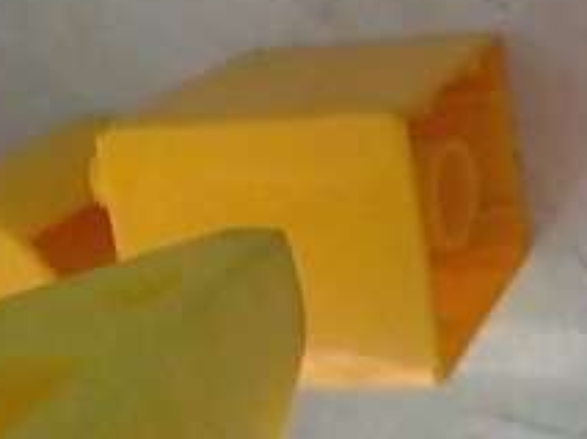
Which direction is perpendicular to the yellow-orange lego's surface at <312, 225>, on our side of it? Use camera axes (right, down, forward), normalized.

[-0.48, 0.39, -0.79]

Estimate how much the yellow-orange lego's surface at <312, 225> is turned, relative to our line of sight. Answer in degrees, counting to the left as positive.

31

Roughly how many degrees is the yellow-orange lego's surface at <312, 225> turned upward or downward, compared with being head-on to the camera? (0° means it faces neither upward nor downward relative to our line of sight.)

27° down

